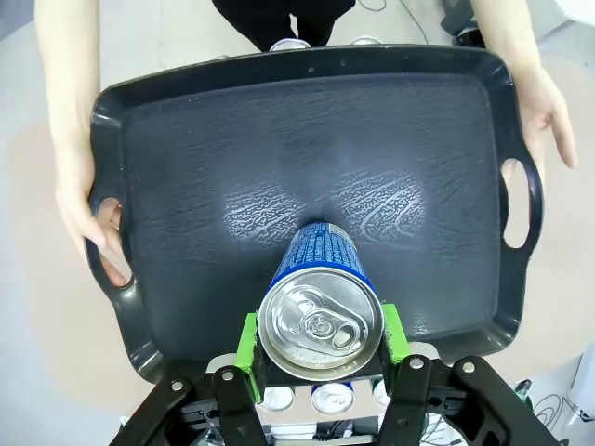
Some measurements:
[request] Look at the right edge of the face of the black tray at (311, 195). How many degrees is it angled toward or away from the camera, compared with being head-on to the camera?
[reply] 0 degrees
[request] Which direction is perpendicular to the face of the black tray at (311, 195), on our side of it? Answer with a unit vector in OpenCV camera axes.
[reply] x=-0.03, y=0.16, z=-0.99
